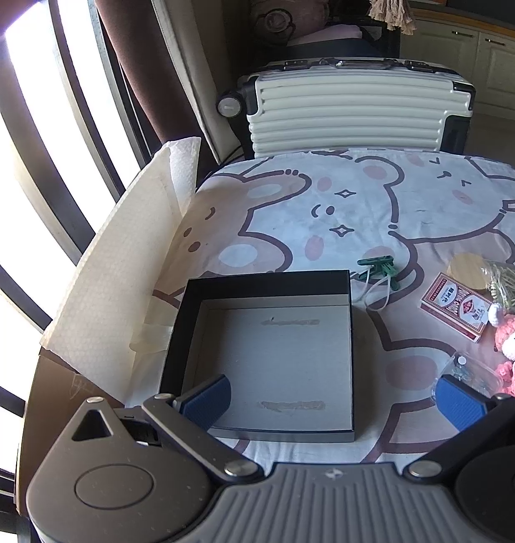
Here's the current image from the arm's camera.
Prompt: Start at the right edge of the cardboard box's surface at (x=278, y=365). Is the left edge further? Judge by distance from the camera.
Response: yes

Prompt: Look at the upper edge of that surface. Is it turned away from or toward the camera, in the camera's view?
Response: away from the camera

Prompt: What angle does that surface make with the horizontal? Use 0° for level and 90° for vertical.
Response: 1 deg

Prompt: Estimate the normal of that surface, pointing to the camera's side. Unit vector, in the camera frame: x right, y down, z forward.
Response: (-0.23, -0.66, -0.72)

